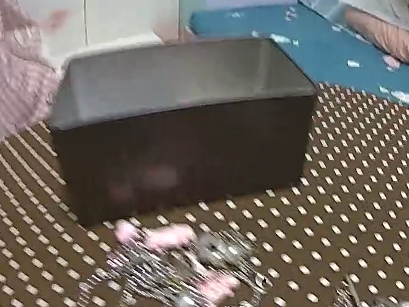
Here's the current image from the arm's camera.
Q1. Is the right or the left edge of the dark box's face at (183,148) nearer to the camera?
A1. the left edge

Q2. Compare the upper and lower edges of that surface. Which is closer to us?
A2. the upper edge

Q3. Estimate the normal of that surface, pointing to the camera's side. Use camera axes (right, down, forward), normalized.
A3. x=0.21, y=0.58, z=-0.78

